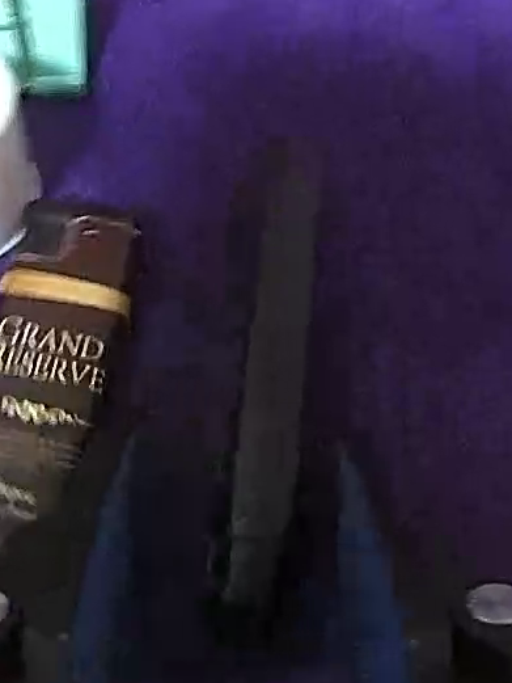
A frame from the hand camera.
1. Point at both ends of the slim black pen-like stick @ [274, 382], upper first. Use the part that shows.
[297, 153] and [248, 611]
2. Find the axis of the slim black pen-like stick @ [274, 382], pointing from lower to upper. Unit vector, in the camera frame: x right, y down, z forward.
[0.11, -0.92, 0.37]
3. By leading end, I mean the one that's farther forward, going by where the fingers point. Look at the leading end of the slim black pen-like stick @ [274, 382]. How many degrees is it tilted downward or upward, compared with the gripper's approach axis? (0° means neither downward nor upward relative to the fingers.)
up by 46°
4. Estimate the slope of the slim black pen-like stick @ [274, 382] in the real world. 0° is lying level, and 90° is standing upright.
1°
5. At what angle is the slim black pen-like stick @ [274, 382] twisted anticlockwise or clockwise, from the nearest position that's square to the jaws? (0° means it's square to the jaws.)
clockwise by 9°
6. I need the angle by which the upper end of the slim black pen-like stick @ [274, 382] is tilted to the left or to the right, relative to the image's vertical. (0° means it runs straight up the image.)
right by 6°
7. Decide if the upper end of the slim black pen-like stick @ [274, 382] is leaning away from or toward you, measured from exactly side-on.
away
